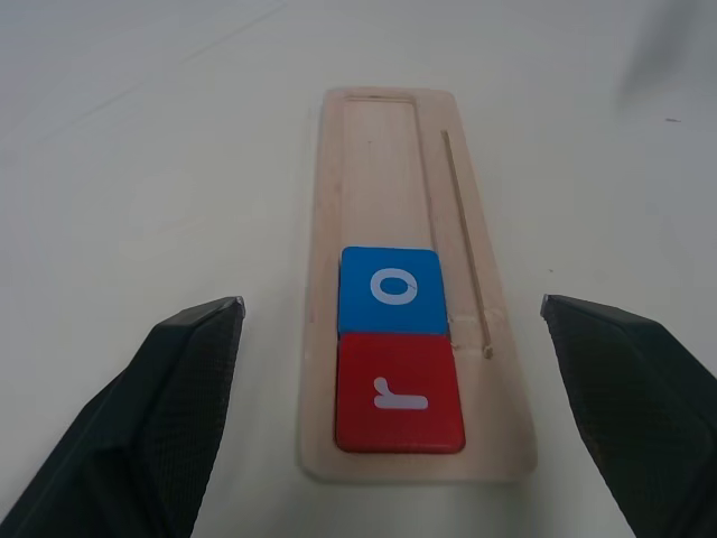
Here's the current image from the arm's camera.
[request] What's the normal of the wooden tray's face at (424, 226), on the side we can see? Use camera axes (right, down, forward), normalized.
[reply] x=0.04, y=-0.61, z=-0.79
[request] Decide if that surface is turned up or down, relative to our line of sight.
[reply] Up
